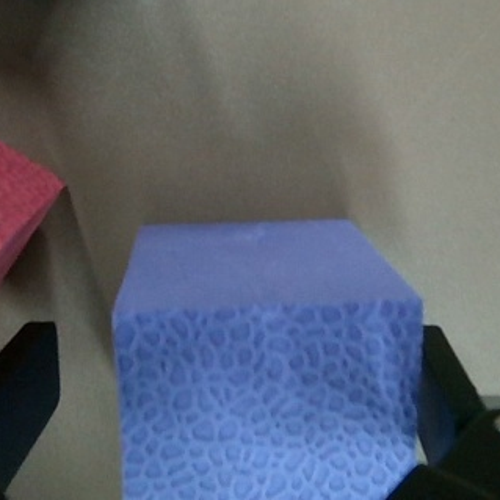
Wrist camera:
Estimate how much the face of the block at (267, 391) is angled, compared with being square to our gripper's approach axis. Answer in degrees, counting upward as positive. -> -1
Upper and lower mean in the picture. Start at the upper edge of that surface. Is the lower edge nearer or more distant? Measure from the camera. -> more distant
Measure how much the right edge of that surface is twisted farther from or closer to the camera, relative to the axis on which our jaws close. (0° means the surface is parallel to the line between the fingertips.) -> 5 deg farther
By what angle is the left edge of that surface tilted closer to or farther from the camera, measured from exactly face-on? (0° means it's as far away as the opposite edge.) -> 6 deg closer
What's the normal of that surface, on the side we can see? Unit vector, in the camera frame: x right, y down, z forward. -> x=0.06, y=0.29, z=-0.95
